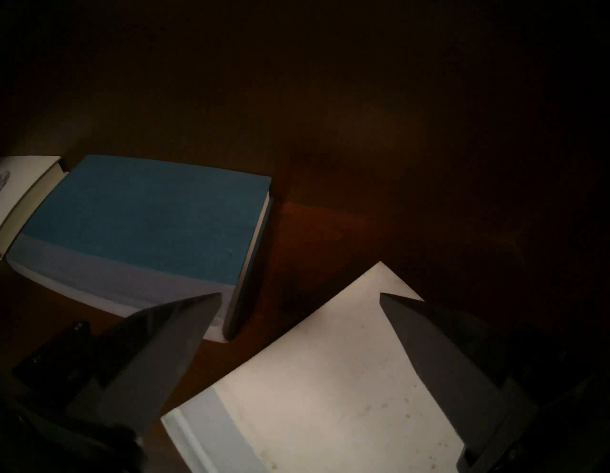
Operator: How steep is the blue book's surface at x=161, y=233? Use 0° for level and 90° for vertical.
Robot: 1 degree
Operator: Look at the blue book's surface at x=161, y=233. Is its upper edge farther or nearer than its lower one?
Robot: farther
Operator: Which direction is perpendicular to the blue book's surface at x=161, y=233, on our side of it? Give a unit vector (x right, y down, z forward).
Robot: (0.11, -0.62, -0.78)
